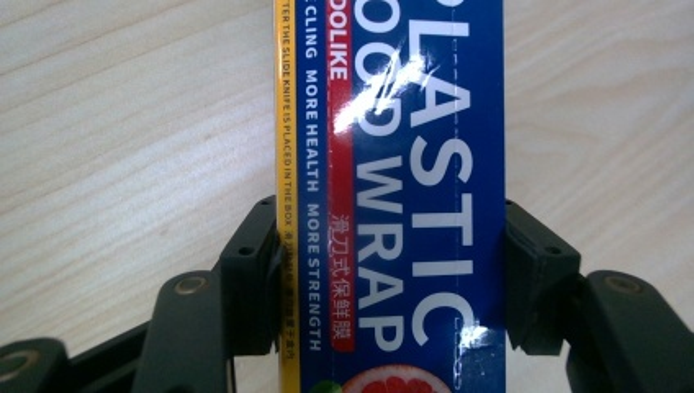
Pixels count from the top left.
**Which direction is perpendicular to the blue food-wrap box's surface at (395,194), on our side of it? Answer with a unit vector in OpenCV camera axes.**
[0.04, 0.02, -1.00]

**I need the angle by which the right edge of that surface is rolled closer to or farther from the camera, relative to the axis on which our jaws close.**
farther by 2 degrees

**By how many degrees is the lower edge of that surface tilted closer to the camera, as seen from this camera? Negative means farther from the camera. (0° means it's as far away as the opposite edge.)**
-1

